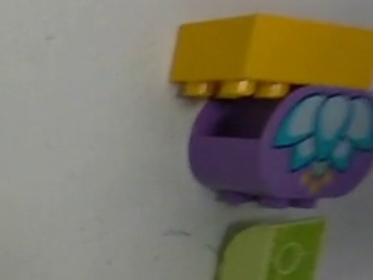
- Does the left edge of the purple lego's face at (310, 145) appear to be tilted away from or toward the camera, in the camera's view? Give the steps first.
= Normal (right, down, forward): [0.71, 0.12, -0.69]
Result: Toward the camera
